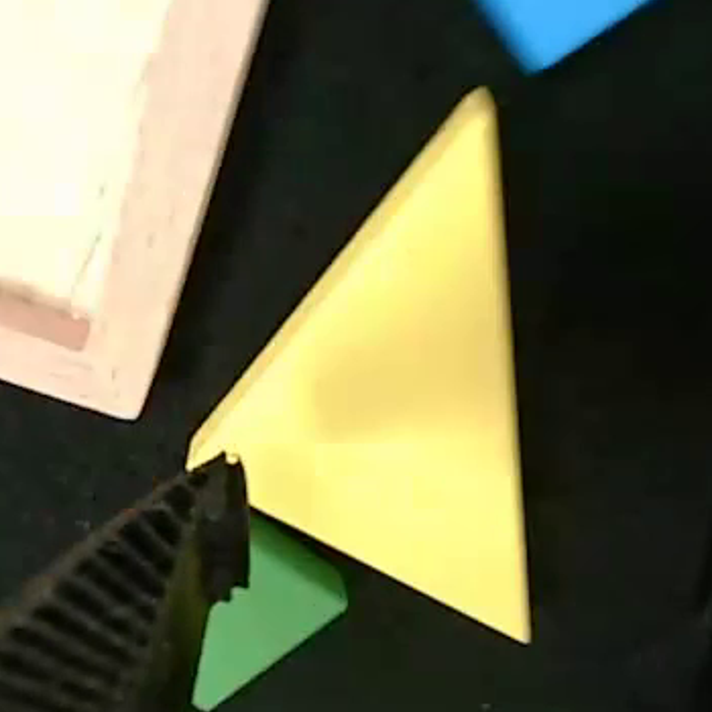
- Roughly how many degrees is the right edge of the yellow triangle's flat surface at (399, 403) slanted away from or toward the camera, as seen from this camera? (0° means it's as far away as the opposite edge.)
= 0°.
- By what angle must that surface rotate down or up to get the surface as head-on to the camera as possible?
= Turn it 37° up.
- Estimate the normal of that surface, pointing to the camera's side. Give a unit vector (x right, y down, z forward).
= (-0.04, 0.56, -0.83)
